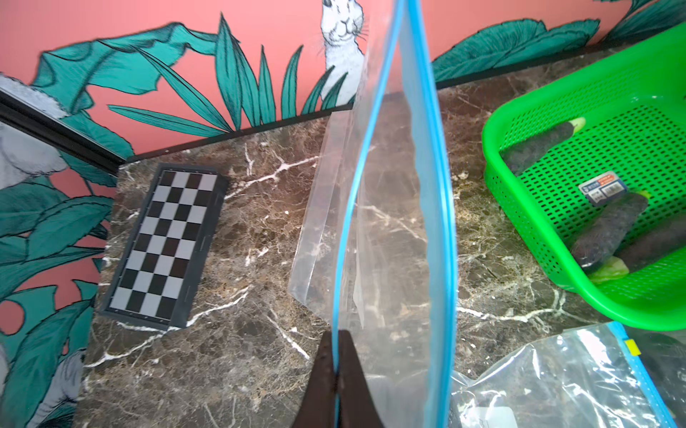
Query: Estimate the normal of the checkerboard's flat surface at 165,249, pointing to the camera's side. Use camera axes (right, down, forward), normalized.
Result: x=-0.12, y=-0.32, z=-0.94
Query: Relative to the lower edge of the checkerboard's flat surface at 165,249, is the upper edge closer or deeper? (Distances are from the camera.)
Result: deeper
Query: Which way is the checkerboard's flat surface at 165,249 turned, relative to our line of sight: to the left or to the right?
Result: left
